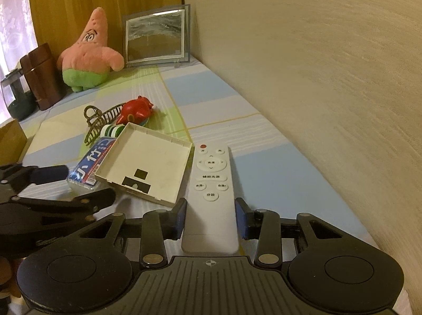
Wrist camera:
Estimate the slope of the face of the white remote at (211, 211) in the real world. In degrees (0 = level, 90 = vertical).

9°

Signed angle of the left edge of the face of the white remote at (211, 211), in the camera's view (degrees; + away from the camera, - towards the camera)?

0

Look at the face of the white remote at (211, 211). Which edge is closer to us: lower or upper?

lower

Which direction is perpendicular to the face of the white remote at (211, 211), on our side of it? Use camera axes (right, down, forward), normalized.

[0.00, -0.80, -0.61]

